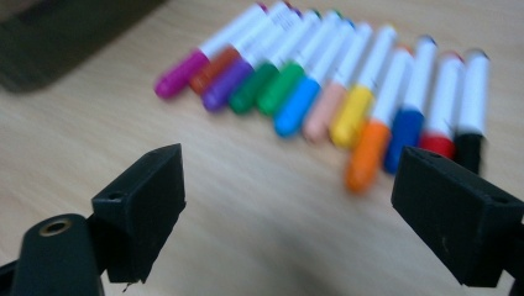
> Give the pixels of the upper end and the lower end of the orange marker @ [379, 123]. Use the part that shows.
[406, 48] and [355, 192]
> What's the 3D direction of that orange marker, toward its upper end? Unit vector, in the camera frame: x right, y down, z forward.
(0.47, -0.72, 0.51)
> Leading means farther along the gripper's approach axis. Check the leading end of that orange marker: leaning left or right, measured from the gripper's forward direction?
right
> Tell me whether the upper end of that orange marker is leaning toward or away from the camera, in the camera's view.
away
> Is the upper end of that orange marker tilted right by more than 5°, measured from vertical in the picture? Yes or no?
yes
